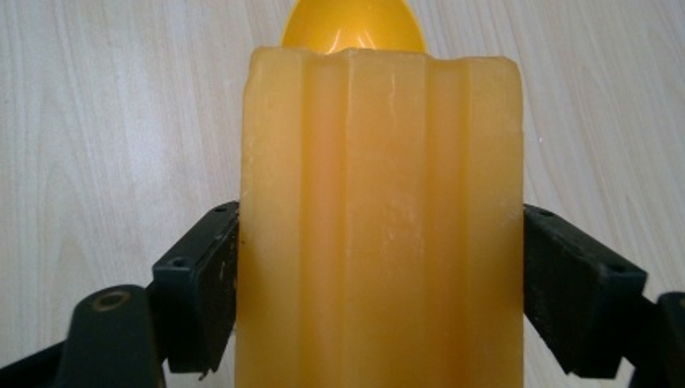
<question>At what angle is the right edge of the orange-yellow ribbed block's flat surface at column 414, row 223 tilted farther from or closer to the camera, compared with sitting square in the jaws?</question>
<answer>5° farther from the camera</answer>
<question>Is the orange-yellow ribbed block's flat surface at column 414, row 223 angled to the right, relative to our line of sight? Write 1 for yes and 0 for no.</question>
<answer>1</answer>
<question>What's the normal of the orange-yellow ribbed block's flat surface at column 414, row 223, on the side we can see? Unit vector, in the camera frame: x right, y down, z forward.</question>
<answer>[0.09, -0.05, -0.99]</answer>
